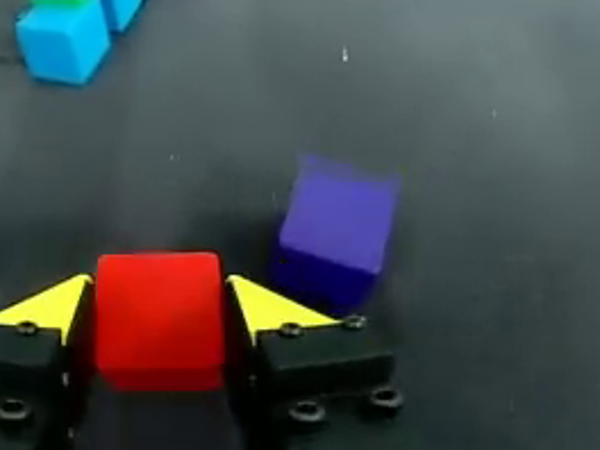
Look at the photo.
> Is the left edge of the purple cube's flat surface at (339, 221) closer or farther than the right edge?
closer
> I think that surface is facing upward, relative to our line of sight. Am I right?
yes
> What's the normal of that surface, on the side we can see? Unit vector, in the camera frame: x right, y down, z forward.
[0.13, -0.50, -0.86]
